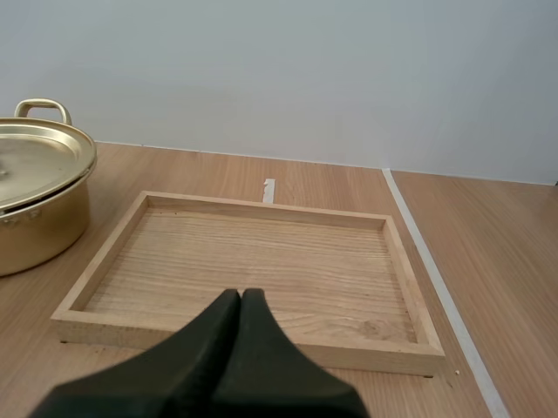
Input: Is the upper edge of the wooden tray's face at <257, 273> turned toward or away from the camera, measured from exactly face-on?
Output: Away from the camera.
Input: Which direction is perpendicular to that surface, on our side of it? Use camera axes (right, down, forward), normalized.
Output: x=0.09, y=-0.81, z=-0.58
